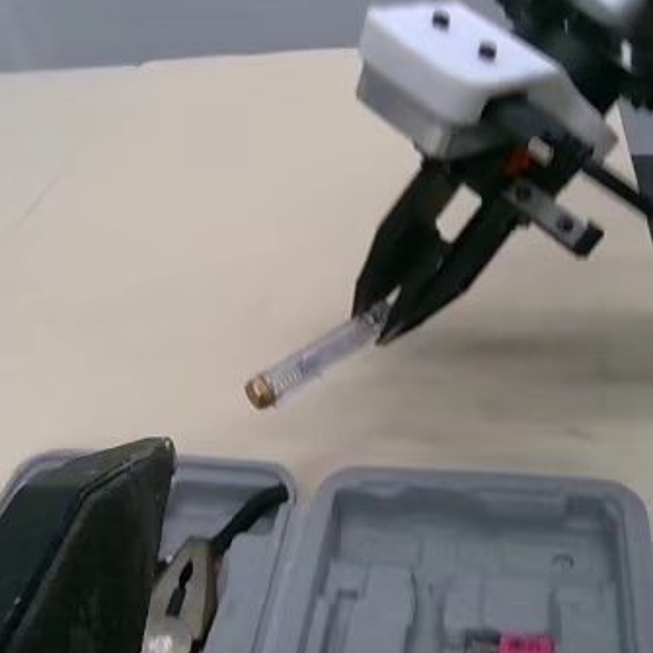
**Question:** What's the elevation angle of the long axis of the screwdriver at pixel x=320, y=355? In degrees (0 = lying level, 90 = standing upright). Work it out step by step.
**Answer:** Ends: left x=248, y=400; right x=392, y=310
Axis, right to left (right, down, forward): [-0.85, 0.53, -0.09]
Up: [-0.16, -0.77, -0.62]
Result: 12°

